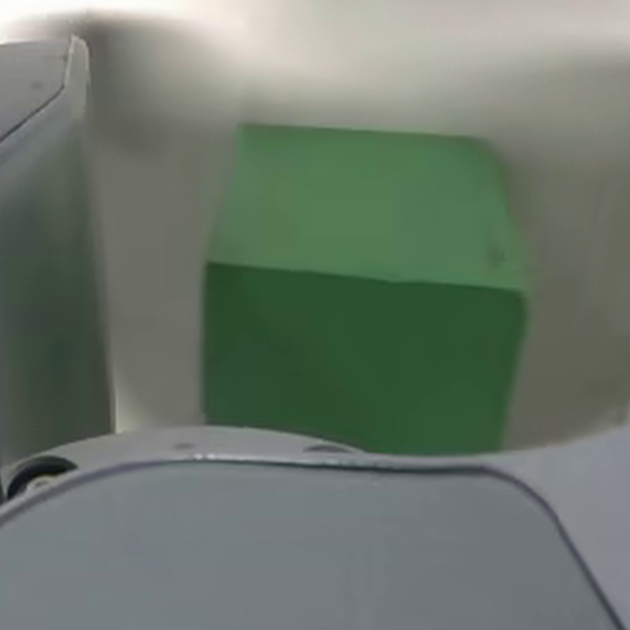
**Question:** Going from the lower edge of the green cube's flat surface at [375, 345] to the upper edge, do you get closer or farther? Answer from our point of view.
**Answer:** Closer

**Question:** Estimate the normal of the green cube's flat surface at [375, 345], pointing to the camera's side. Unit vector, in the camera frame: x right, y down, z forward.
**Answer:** (0.02, 0.56, -0.83)

